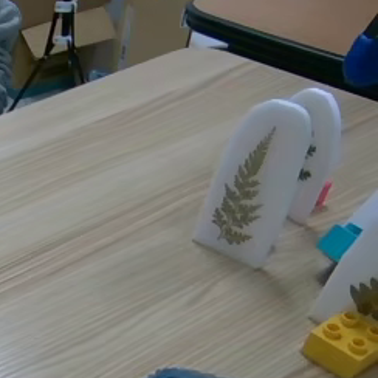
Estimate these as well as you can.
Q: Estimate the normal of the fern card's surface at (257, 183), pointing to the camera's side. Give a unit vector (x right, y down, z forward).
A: x=-0.50, y=0.29, z=-0.82
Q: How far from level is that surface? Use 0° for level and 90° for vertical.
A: 86 degrees
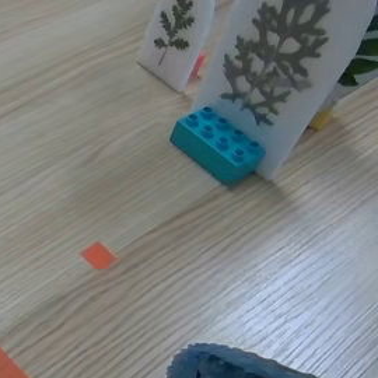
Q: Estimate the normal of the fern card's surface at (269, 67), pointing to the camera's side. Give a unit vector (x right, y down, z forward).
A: x=-0.58, y=0.38, z=-0.71
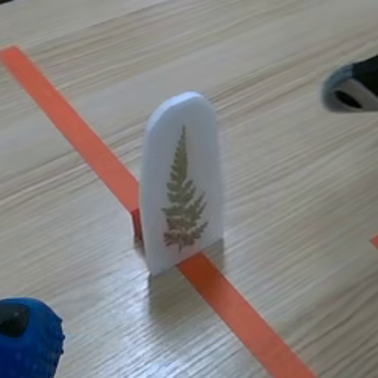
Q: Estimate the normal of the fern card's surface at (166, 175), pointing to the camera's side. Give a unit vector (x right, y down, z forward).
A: x=0.55, y=0.53, z=-0.64
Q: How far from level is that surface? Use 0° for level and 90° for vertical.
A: 85 degrees
